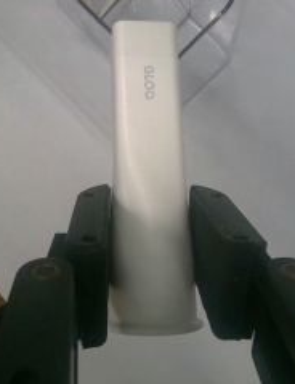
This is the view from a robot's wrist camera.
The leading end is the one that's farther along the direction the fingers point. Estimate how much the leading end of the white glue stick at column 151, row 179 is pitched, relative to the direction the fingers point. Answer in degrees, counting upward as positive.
59
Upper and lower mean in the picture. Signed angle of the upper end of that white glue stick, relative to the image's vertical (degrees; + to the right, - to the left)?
-2
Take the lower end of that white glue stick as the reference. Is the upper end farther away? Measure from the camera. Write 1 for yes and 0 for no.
1
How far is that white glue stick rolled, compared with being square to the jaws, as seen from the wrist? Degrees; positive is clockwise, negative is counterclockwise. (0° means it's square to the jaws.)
-1
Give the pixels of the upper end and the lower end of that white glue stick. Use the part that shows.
column 146, row 19 and column 155, row 335
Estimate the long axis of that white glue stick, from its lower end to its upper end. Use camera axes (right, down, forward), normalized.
(-0.03, -0.98, 0.22)
